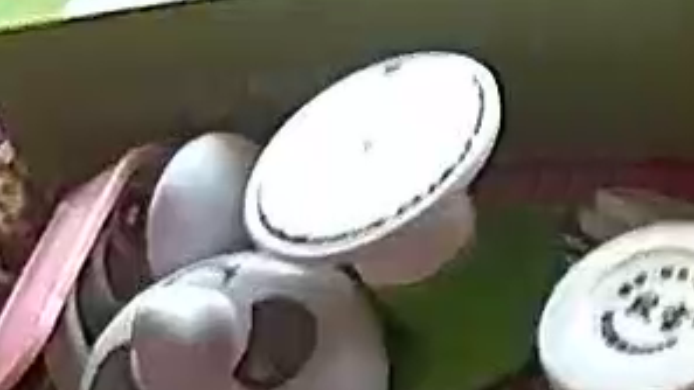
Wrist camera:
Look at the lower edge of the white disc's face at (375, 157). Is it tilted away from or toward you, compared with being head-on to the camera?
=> toward
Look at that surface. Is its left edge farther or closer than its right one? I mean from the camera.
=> farther
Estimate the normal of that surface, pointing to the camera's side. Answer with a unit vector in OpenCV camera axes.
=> [-0.44, -0.69, -0.57]
